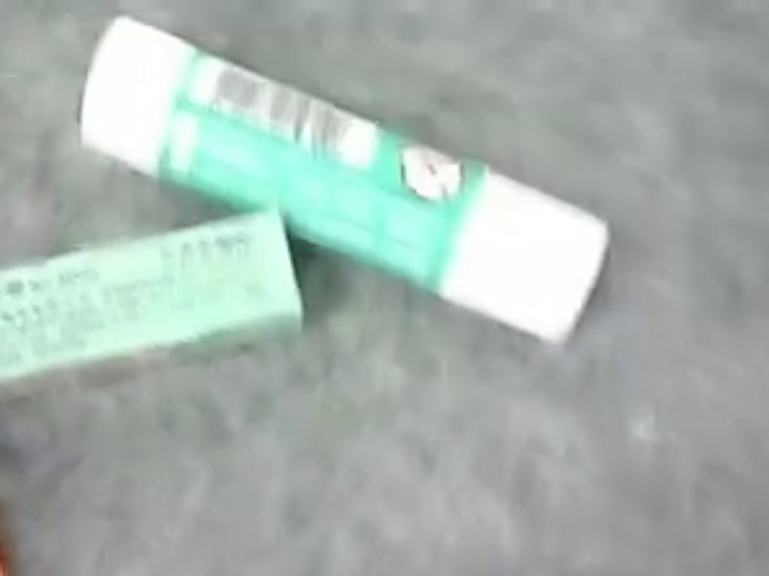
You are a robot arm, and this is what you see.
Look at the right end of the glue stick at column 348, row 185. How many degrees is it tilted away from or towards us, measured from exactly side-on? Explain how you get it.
Ends: right column 589, row 292; left column 89, row 69
Axis, left to right (right, down, forward): (0.92, 0.39, -0.05)
Result: towards by 6°
